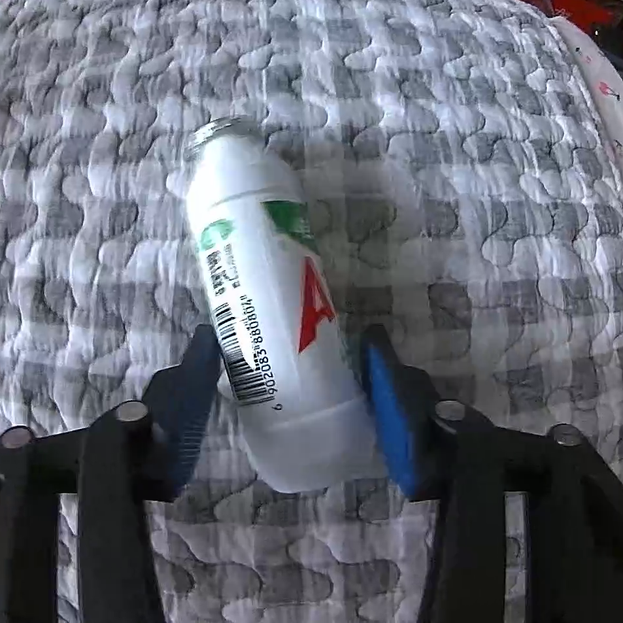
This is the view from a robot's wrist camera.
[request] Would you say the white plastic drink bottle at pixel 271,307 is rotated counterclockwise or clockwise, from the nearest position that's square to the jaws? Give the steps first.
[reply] Ends: upper 223,118; lower 325,493
Axis, lower to upper (right, down, forward): [-0.28, -0.95, 0.15]
Fingers: [-0.05, -0.44, 0.90]
Result: counterclockwise
